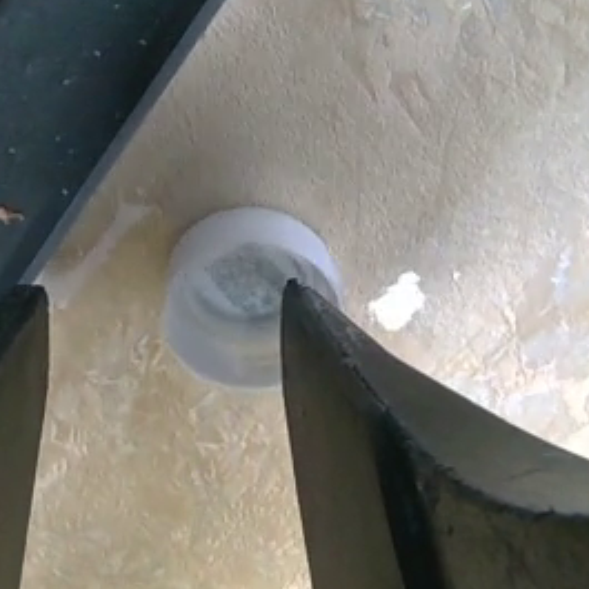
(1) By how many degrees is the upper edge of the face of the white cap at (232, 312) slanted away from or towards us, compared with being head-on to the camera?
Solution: 40 degrees towards us
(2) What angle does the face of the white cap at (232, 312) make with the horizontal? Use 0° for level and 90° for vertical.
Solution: 6 degrees
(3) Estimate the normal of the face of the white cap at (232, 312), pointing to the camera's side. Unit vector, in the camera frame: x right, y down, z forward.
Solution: (0.01, 0.63, -0.78)
